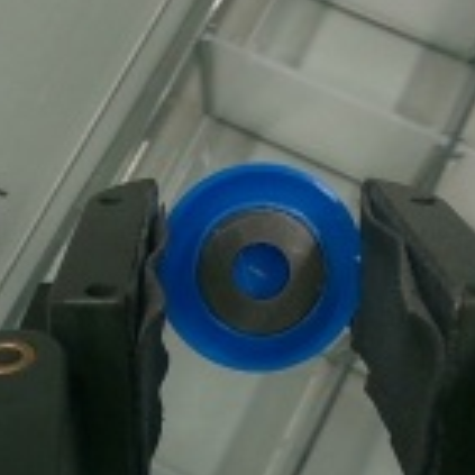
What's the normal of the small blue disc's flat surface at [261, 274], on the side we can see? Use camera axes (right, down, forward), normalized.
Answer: x=0.03, y=0.04, z=-1.00
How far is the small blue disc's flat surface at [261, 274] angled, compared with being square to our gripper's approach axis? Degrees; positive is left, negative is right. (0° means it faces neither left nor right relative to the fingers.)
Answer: 0
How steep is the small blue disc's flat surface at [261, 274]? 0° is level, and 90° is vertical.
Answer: 19 degrees
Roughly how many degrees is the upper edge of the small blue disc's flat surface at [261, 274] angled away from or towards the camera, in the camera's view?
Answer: 5 degrees towards
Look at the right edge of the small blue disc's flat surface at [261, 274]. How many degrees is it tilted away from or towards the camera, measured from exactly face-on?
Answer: 3 degrees away
